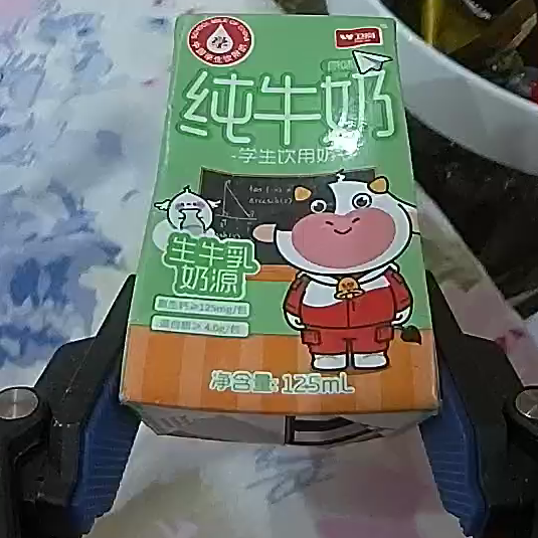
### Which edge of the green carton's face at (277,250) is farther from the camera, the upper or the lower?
the upper edge

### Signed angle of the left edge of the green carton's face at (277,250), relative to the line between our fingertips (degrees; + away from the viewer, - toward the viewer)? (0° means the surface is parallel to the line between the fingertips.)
1

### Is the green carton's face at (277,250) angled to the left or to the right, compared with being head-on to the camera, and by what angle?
to the right by 1 degree

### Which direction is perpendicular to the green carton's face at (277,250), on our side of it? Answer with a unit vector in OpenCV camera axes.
[0.00, -0.43, -0.90]

